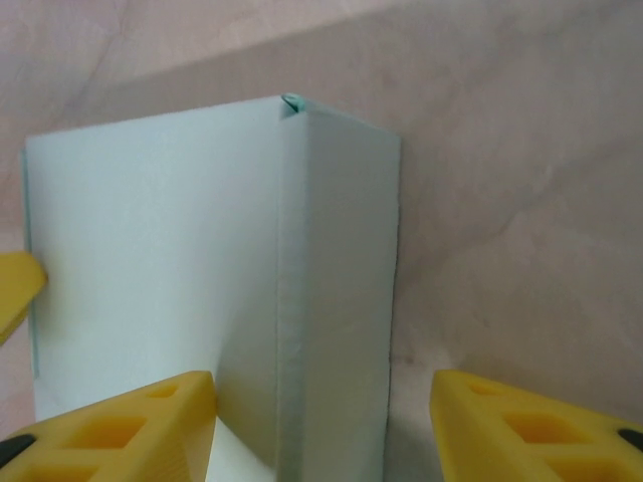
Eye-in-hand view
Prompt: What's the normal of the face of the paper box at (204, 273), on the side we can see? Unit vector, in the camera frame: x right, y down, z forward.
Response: [-0.60, 0.05, -0.80]

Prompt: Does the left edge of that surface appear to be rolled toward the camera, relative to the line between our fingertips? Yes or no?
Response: no

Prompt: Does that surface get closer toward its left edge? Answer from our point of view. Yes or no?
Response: no

